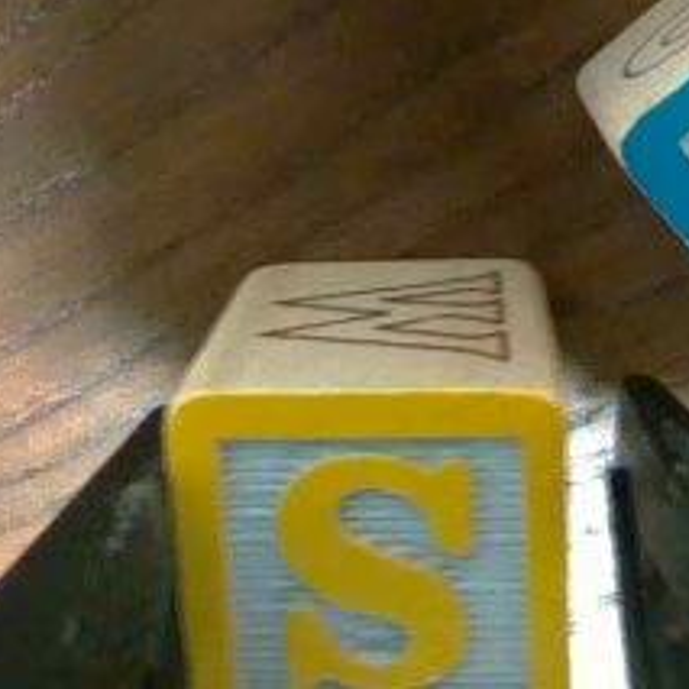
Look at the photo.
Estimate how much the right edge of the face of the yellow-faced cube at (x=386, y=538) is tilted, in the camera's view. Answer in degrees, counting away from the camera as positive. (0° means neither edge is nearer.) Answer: -5
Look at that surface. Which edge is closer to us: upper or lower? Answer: the upper edge
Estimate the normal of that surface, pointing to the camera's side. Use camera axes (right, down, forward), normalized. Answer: x=-0.11, y=0.32, z=-0.94
